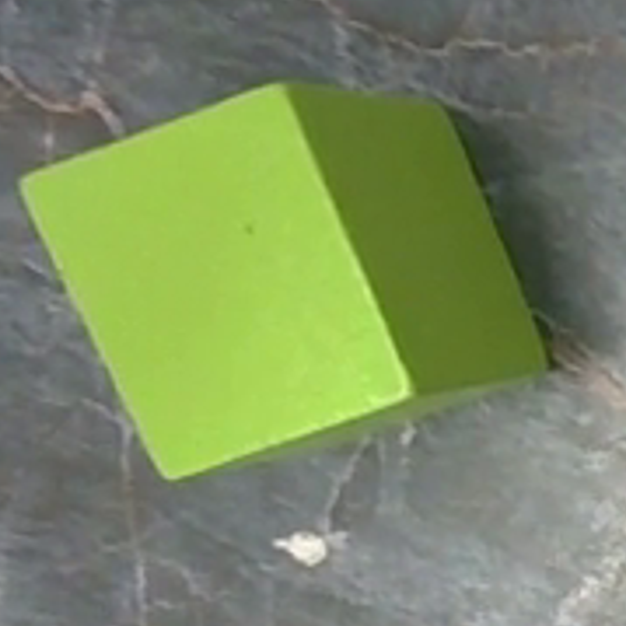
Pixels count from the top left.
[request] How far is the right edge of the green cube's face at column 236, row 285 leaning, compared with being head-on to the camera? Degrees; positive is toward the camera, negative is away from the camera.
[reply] 34
